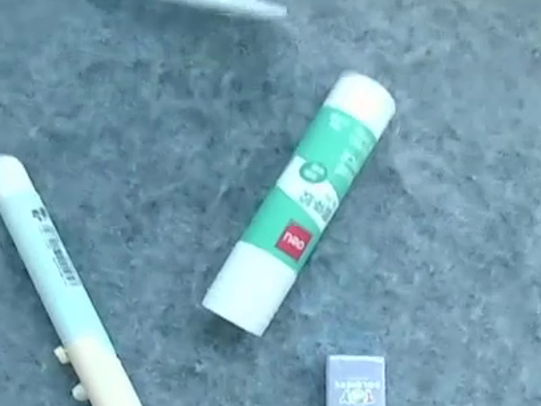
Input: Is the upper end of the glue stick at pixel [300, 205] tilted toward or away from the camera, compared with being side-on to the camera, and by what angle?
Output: Away by 15 degrees.
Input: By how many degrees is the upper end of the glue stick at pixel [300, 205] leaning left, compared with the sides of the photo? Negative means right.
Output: -32
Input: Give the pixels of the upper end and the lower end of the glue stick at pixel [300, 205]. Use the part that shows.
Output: [376, 81] and [228, 321]
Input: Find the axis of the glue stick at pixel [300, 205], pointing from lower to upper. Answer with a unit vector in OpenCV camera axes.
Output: (0.53, -0.82, 0.22)
